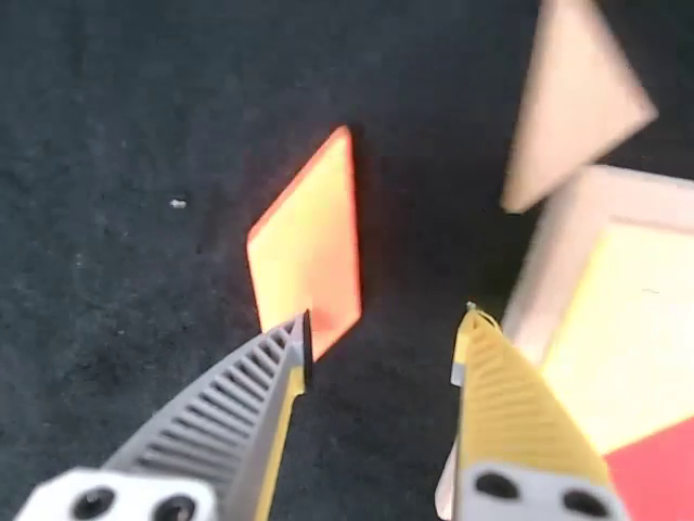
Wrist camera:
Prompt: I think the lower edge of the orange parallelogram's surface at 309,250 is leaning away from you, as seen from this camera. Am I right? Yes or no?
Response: Yes

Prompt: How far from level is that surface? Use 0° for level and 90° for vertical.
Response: 0 degrees

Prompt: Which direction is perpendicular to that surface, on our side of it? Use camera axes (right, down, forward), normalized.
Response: x=0.03, y=0.45, z=-0.89

